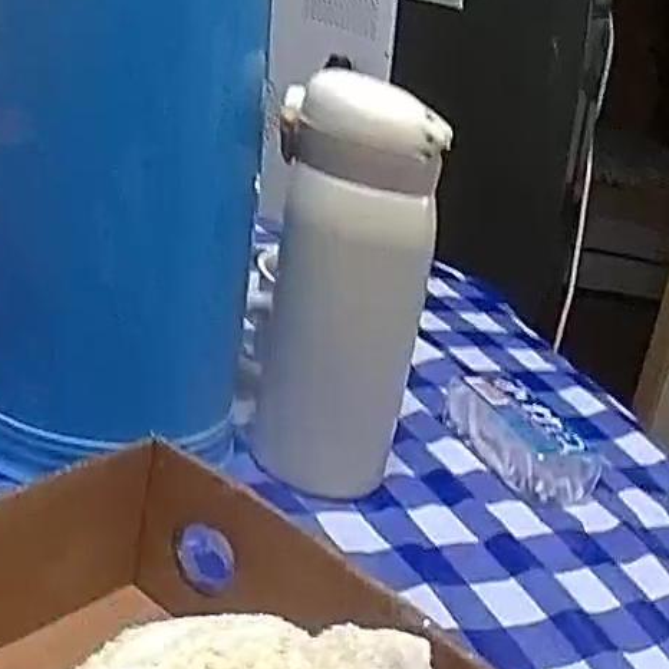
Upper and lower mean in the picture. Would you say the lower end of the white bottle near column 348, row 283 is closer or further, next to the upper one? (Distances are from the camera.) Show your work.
Ends: lower column 320, row 495; upper column 359, row 72
Axis, upper to lower (right, down, forward): x=-0.14, y=0.93, z=0.35
Result: Further
